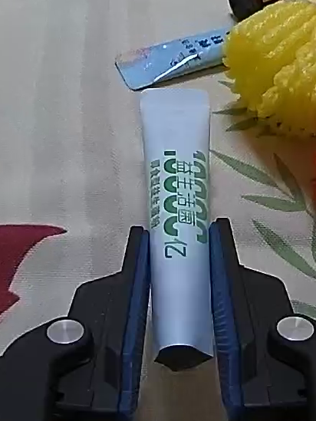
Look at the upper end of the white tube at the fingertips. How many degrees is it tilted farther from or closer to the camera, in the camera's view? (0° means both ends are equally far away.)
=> Farther by 32 degrees.
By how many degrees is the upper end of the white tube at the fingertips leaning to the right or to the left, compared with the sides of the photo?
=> Left by 1 degree.
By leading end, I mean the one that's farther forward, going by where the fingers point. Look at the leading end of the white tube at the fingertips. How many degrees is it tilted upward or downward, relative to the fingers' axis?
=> Up by 33 degrees.
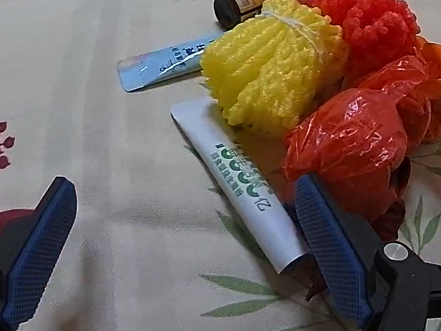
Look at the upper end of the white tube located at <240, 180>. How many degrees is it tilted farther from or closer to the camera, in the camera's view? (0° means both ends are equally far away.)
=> Farther by 33 degrees.
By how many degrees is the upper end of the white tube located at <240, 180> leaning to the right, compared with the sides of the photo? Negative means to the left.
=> -34
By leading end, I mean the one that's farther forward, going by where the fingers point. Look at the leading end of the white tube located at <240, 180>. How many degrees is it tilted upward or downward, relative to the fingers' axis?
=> Up by 21 degrees.
